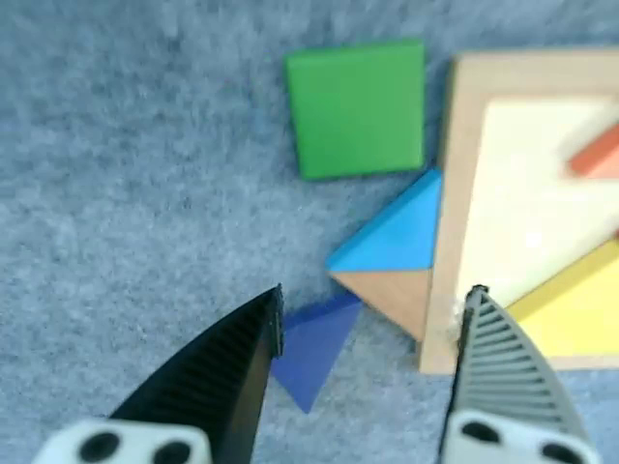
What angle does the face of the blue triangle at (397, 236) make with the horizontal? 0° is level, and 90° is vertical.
0 degrees
